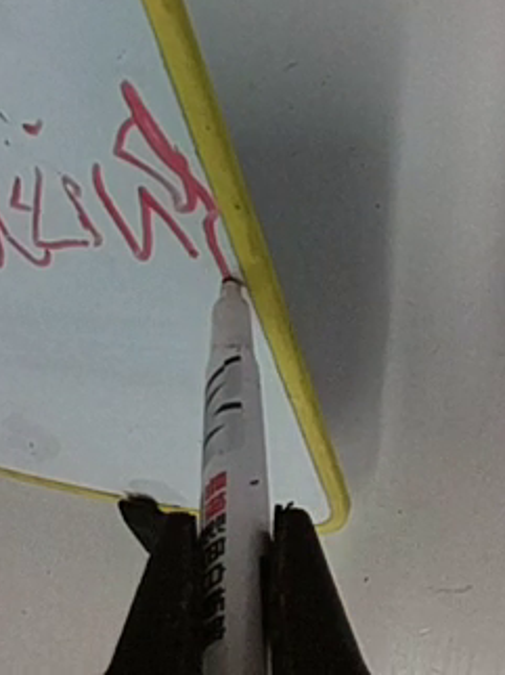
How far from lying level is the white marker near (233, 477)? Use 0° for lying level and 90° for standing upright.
41°
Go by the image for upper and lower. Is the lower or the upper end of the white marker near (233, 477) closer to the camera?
lower
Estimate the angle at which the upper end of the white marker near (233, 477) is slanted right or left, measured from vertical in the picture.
0°
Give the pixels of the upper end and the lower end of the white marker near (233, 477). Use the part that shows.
(232, 279) and (234, 674)
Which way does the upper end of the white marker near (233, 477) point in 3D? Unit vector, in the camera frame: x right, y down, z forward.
x=-0.03, y=-0.48, z=0.88
